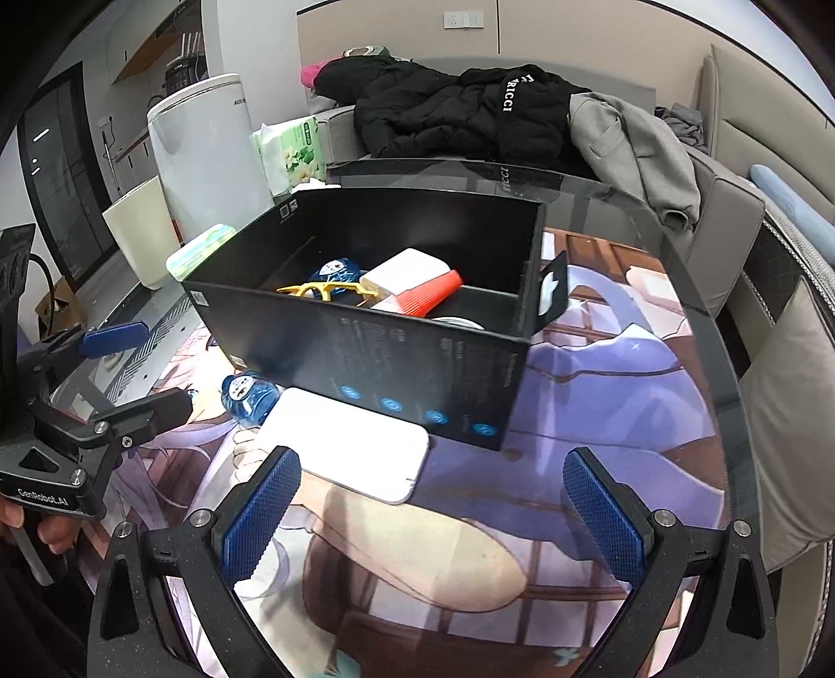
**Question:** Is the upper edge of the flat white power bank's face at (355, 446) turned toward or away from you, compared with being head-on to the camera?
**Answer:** Away.

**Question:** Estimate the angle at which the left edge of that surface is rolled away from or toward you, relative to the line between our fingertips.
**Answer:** 3 deg away.

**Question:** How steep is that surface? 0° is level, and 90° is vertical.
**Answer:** 3 deg.

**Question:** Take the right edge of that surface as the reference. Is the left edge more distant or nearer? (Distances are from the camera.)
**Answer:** More distant.

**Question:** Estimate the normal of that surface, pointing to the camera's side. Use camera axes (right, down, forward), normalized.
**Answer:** [-0.09, -0.67, -0.74]

